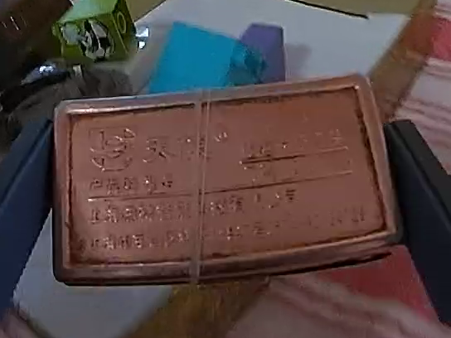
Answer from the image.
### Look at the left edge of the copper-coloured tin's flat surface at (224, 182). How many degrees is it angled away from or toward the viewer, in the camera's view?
2 deg away

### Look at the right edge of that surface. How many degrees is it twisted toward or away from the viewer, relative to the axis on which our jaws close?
3 deg toward

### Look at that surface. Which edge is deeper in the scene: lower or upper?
upper

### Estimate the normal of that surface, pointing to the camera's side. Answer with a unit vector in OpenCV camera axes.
(-0.04, -0.30, -0.95)

